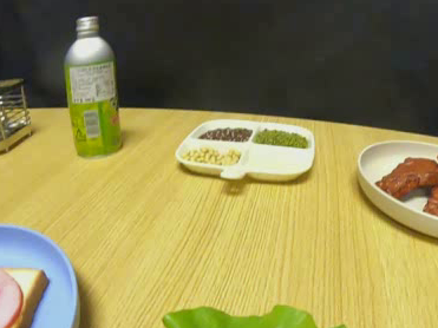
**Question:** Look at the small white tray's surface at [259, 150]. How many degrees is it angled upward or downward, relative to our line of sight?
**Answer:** 67 degrees up

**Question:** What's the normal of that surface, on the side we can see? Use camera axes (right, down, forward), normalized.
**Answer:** (-0.05, -0.90, -0.43)

